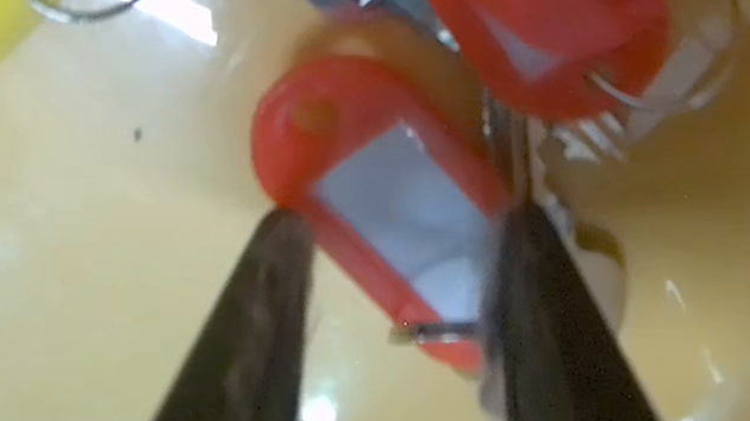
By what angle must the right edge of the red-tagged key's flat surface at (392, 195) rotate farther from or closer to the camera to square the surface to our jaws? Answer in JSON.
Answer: {"turn": "farther", "degrees": 3}
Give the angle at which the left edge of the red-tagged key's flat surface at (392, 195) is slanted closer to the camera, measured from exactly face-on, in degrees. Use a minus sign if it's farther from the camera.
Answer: -5
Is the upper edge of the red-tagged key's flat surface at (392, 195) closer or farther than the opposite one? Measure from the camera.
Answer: Closer
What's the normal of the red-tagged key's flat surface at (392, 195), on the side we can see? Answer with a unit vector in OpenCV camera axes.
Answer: x=-0.09, y=0.49, z=-0.87
